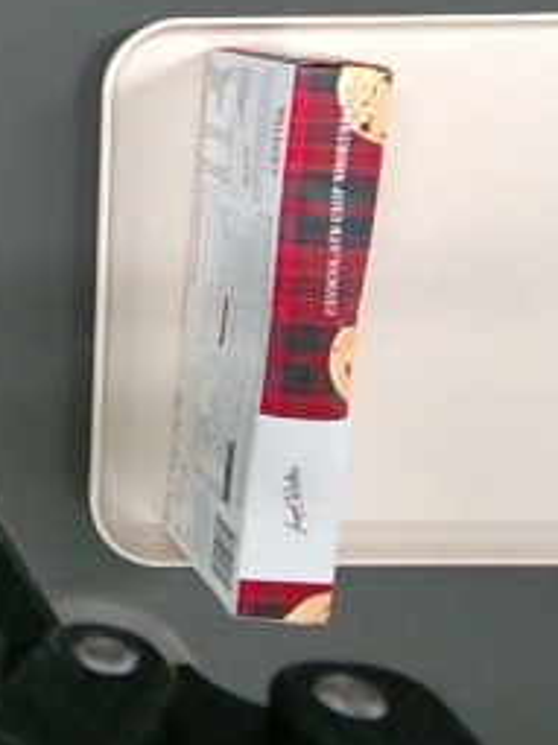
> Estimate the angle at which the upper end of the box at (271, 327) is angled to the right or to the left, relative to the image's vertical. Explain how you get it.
Ends: upper (301, 53); lower (239, 613)
Result: Right by 6 deg.
